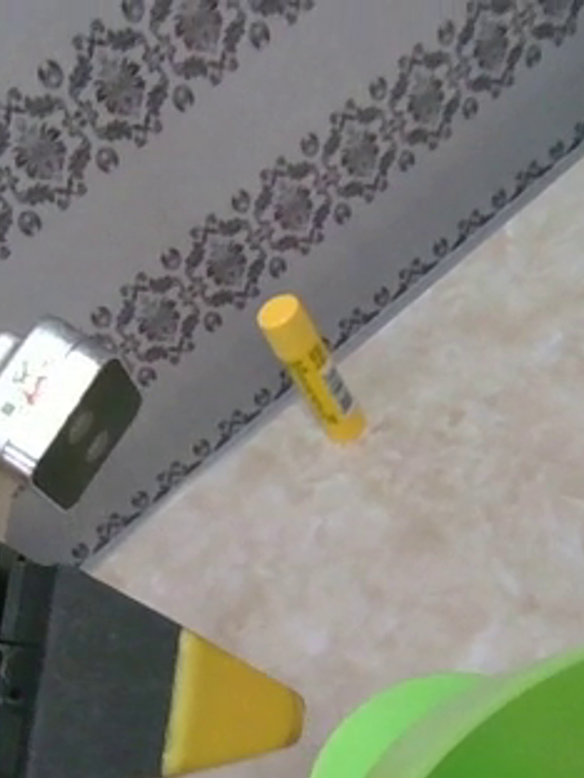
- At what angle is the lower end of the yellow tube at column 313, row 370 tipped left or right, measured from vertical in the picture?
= 30 degrees right
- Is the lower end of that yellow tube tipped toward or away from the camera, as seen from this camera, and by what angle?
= 38 degrees away from the camera
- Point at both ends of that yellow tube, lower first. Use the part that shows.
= column 353, row 440 and column 272, row 299
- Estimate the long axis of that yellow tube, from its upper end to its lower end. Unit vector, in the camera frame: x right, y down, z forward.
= (0.42, 0.67, 0.61)
